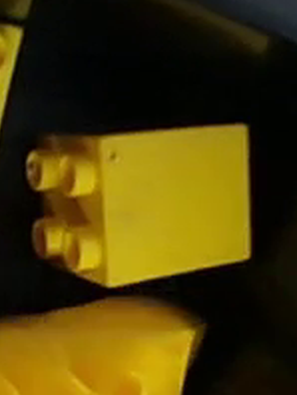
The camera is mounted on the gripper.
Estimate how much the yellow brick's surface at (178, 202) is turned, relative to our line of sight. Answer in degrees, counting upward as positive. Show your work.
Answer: Normal (right, down, forward): (0.48, 0.08, -0.87)
Result: -6
